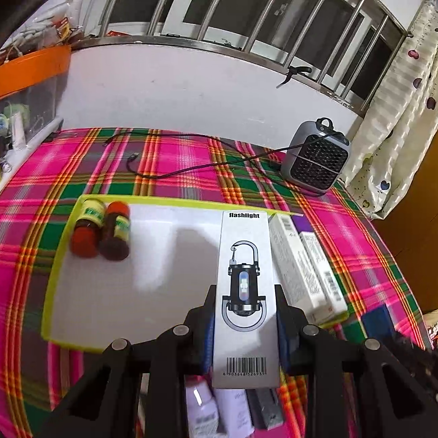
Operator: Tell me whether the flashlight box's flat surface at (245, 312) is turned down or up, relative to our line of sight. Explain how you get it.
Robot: Normal (right, down, forward): x=-0.07, y=-0.66, z=-0.75
Result: Up
